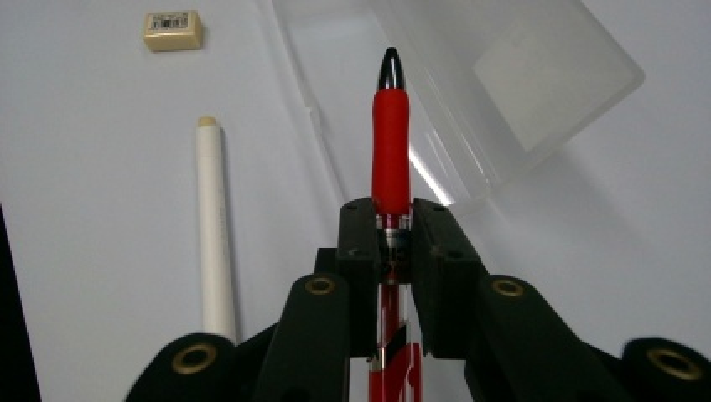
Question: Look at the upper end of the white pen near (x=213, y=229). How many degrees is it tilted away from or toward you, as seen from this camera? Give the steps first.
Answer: Ends: upper (x=207, y=116); lower (x=220, y=345)
Axis, lower to upper (right, down, forward): x=-0.21, y=-0.89, z=0.41
Result: Away by 25°

